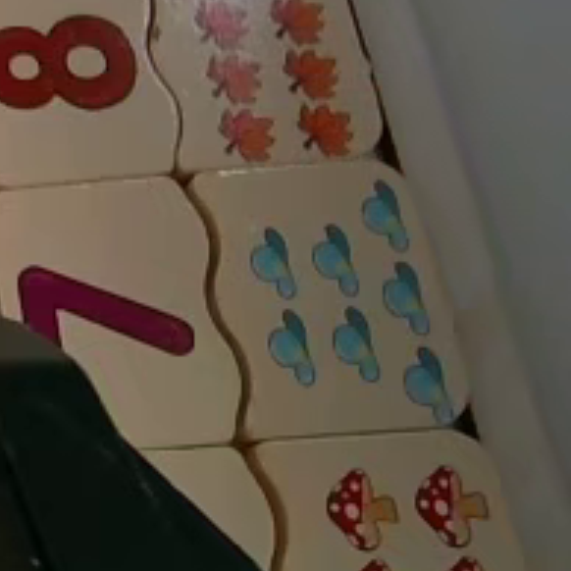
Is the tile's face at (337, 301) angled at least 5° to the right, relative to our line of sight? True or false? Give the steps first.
Normal (right, down, forward): x=0.44, y=-0.27, z=-0.86
Result: True
